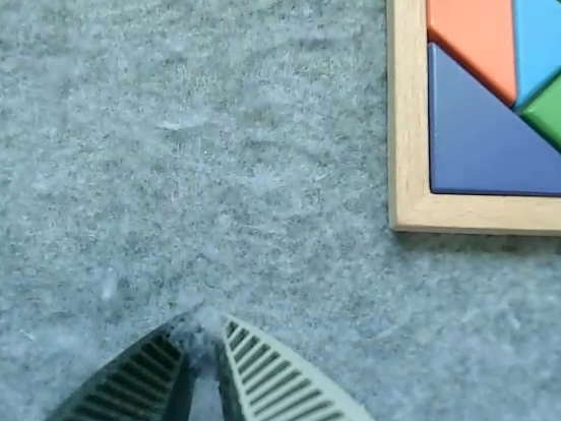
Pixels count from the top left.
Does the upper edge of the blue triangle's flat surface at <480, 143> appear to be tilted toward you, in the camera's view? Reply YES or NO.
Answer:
NO
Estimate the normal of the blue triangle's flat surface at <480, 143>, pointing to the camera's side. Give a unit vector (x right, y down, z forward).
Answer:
x=0.02, y=-0.26, z=-0.97
